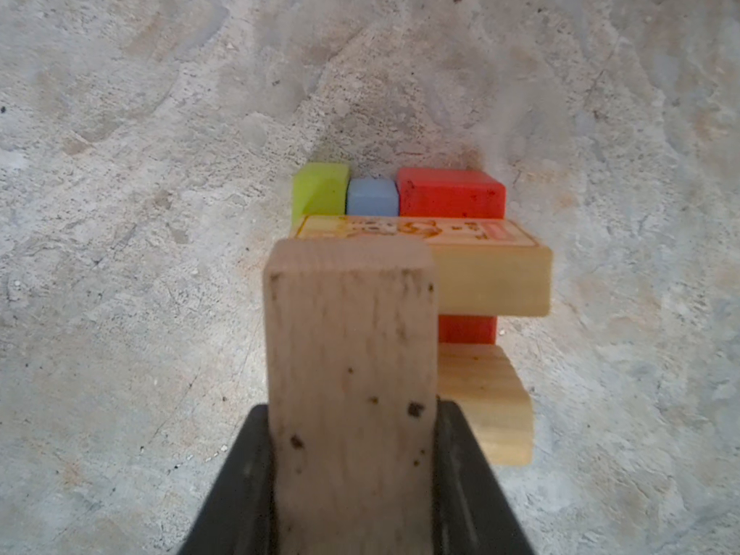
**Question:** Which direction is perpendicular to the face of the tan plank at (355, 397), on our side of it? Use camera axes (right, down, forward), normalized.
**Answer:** x=0.01, y=0.38, z=-0.92

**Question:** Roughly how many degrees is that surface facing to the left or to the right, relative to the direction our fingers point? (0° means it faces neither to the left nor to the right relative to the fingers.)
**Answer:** Left by 1 deg.

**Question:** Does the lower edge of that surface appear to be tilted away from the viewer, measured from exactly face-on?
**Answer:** Yes.

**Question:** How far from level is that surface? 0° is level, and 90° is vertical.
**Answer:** 4 deg.

